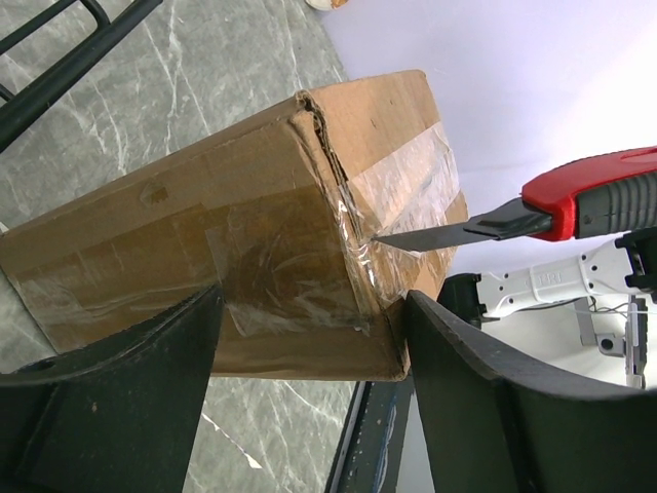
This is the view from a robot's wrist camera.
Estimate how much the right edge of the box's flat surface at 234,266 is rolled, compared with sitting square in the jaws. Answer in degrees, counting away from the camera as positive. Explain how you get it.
Normal (right, down, forward): [-0.41, 0.40, -0.82]
Line between the fingertips: [1.00, 0.01, 0.00]
Result: -24

